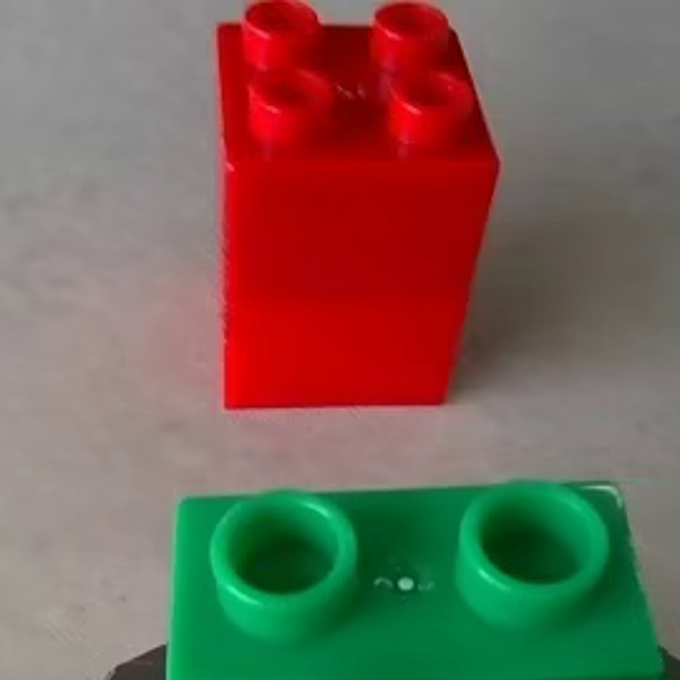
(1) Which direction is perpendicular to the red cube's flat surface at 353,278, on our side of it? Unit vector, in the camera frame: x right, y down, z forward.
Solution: (0.09, 0.67, -0.74)
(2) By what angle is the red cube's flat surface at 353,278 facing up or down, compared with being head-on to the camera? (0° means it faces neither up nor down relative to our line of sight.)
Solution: 39 degrees down
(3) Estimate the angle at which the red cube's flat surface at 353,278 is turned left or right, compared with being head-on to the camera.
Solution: 7 degrees right
